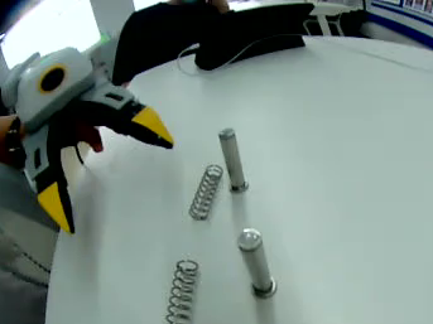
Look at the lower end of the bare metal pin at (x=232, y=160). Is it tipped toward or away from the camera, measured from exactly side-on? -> Away from the camera
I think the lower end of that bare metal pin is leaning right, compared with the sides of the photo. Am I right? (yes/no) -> Yes
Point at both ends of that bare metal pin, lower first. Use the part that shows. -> (x=240, y=191) and (x=225, y=129)
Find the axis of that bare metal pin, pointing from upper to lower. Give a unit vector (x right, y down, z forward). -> (0.24, 0.75, 0.62)
